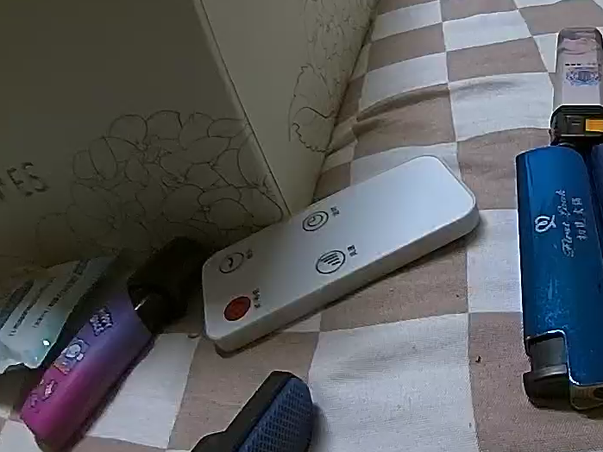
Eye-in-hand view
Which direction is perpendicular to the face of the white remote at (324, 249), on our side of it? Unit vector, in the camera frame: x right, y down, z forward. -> x=-0.39, y=-0.73, z=-0.57
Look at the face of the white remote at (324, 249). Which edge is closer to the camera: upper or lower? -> lower
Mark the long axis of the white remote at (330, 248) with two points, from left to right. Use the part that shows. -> (198, 317) and (466, 182)
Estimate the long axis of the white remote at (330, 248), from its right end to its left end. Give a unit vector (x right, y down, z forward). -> x=-0.90, y=0.43, z=0.06
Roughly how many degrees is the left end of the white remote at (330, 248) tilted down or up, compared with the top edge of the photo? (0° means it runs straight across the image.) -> 27 deg down
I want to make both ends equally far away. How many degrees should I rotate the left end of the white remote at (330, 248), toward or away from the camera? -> turn it 2 deg toward the camera
